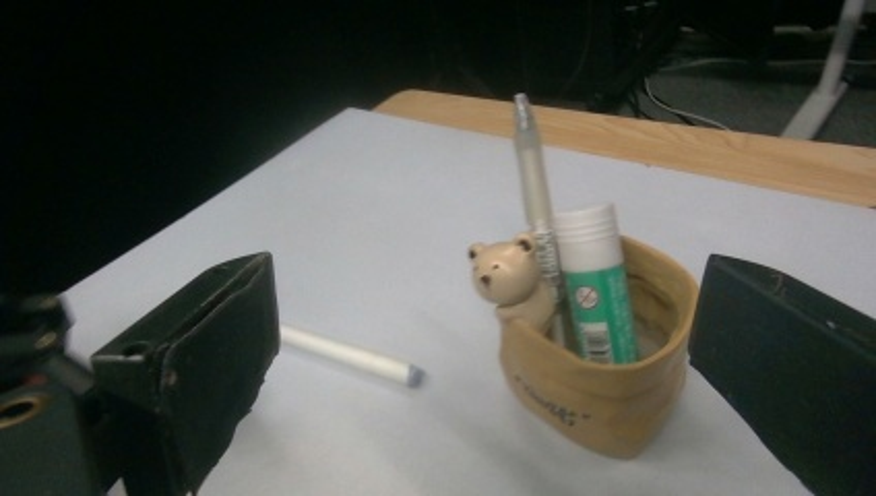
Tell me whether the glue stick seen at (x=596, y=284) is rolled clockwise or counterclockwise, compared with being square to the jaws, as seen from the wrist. CCW
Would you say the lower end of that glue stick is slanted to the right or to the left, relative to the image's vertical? right
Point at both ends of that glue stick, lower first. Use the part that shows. (x=610, y=364) and (x=582, y=208)
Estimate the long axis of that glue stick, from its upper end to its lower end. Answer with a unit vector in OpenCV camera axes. x=0.20, y=0.98, z=0.06
